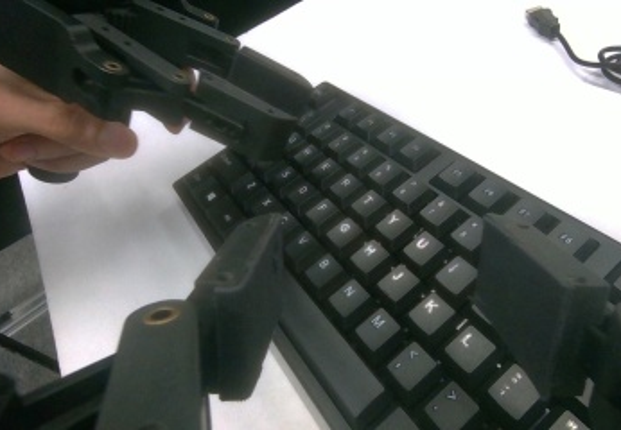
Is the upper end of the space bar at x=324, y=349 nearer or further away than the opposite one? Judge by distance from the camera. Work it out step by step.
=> Ends: upper x=280, y=287; lower x=373, y=417
Axis, lower to upper (right, down, forward): (-0.50, -0.53, 0.69)
Result: Further away.
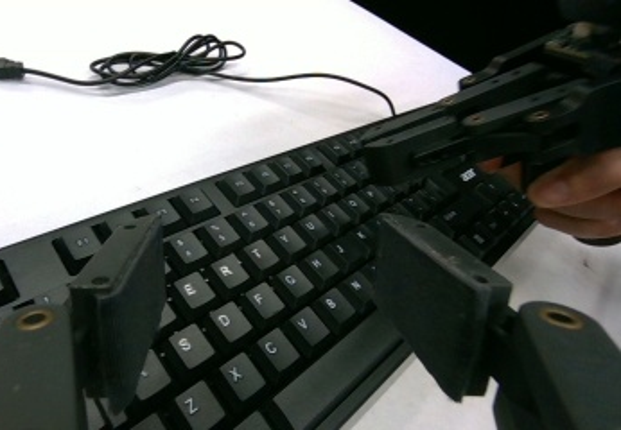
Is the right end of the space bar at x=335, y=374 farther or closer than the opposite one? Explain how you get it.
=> Ends: right x=392, y=326; left x=277, y=423
Axis, left to right (right, down, forward): (0.66, -0.30, 0.69)
Result: Farther.
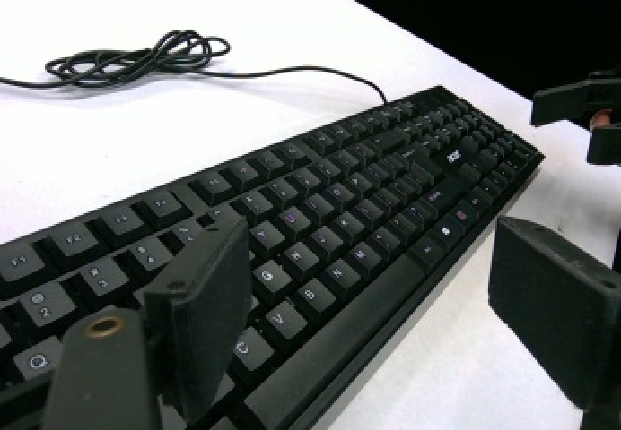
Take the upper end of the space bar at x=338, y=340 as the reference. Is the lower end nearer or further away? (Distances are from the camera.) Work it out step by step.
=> Ends: lower x=251, y=428; upper x=415, y=262
Axis, upper to lower (right, down, forward): (-0.66, 0.40, -0.64)
Result: Nearer.
